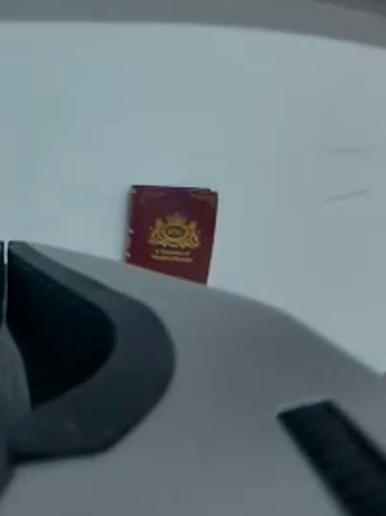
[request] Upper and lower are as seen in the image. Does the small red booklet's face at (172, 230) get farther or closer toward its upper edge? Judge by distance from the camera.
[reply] Closer
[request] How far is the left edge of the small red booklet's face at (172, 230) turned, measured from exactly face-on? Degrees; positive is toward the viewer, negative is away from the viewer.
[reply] 6
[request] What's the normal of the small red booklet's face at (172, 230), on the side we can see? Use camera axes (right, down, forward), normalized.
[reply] [0.15, 0.36, -0.92]
